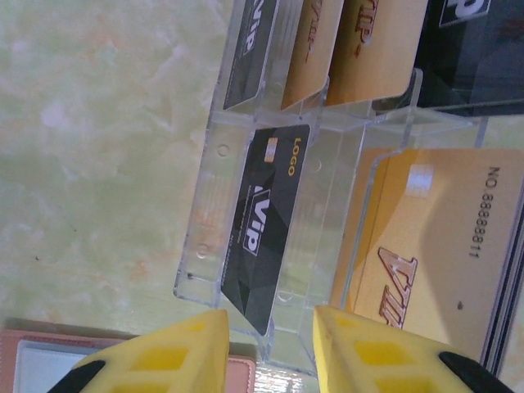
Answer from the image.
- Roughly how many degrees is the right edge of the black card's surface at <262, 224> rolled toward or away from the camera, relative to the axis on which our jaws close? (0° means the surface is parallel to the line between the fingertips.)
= toward by 57 deg
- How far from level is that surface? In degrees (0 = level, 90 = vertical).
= 60 deg
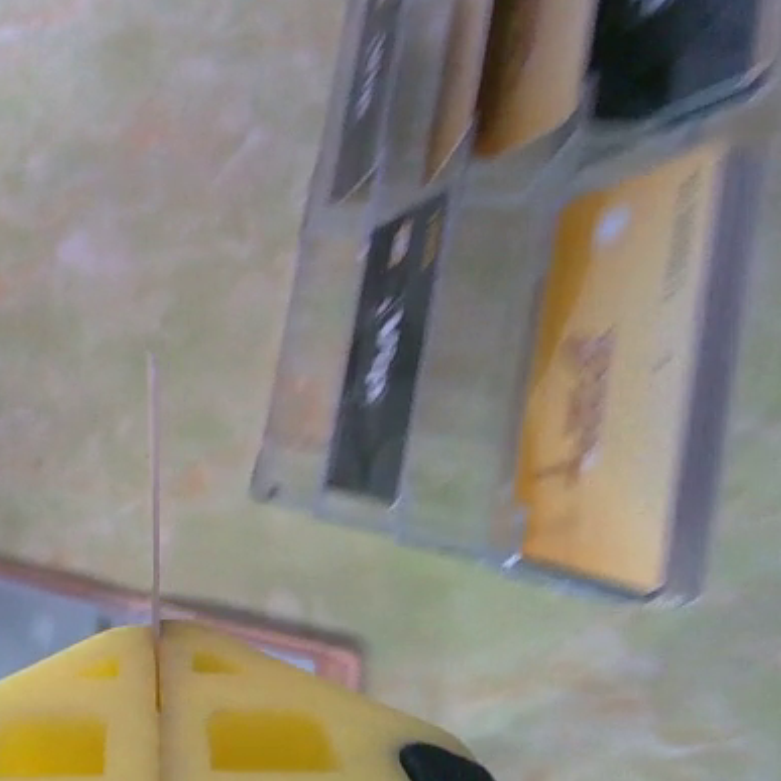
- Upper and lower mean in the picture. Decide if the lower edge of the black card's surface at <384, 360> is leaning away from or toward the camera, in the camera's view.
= toward
